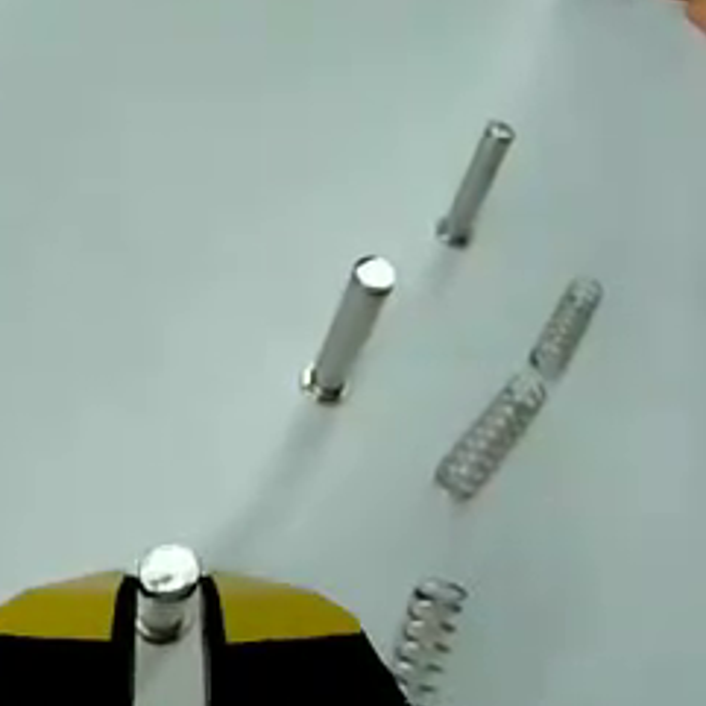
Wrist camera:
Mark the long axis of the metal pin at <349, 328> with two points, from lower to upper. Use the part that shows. <316, 399> and <381, 257>
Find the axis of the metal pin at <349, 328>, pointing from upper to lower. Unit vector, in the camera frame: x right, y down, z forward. x=-0.28, y=0.55, z=0.78
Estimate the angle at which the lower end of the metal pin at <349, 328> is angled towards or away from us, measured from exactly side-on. 51° away from us
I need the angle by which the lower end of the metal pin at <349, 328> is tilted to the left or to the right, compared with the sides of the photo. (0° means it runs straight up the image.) 25° to the left
